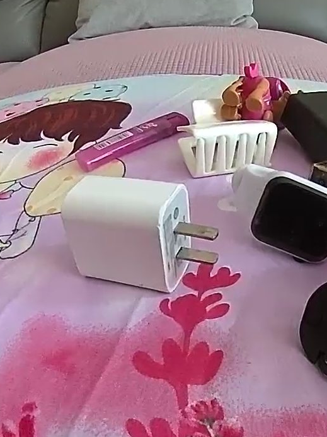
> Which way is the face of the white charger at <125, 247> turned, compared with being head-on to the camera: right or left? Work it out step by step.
Normal (right, down, forward): (-0.39, 0.52, -0.76)
Result: Left.
